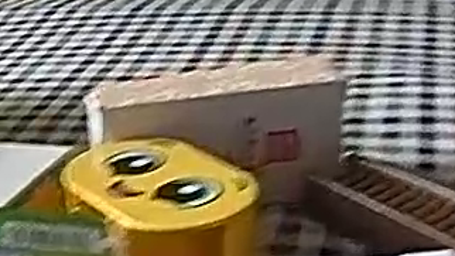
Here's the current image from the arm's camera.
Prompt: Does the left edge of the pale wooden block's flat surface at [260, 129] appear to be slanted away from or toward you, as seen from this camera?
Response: Toward.

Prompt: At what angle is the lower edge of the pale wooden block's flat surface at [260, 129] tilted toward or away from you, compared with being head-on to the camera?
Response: Away by 16°.

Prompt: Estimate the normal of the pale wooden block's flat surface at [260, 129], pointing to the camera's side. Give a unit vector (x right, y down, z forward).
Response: (0.18, 0.27, -0.95)

